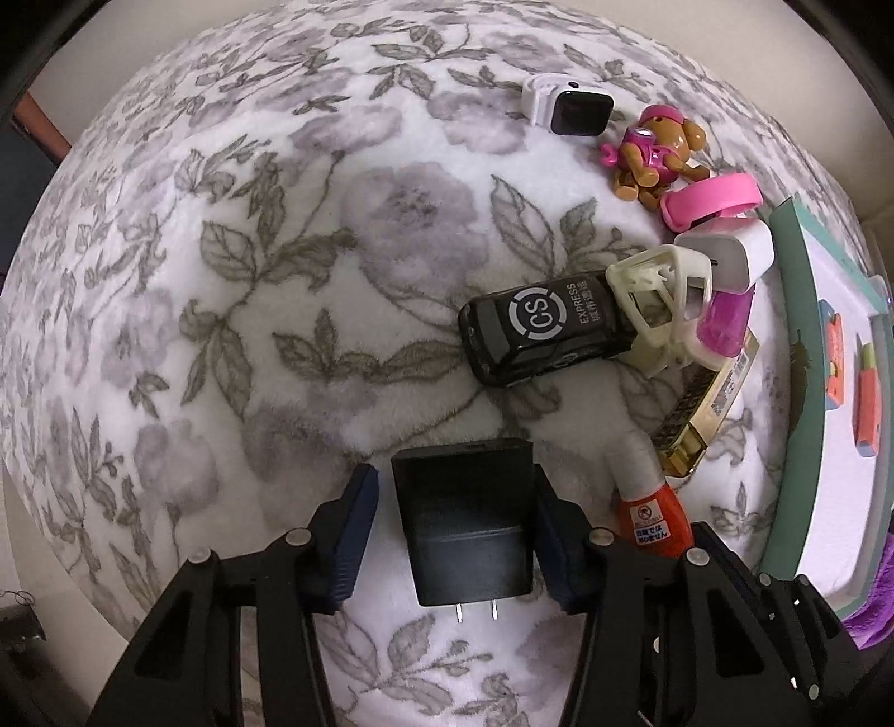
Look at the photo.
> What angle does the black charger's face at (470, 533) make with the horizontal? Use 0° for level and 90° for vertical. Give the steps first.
Normal (right, down, forward): [-0.05, 0.00, -1.00]
Up: [0.01, -0.20, -0.98]
Result: 12°
